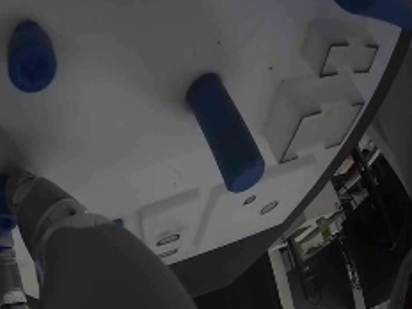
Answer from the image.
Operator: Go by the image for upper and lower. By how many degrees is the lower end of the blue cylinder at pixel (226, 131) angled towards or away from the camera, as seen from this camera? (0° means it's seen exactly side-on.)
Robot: 28 degrees towards the camera
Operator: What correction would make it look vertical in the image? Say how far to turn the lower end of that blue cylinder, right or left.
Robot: turn it 24 degrees left
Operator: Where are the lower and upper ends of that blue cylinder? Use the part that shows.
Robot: (248, 187) and (199, 77)
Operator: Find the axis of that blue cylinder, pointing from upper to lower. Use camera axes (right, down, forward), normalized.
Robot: (0.39, 0.82, -0.42)
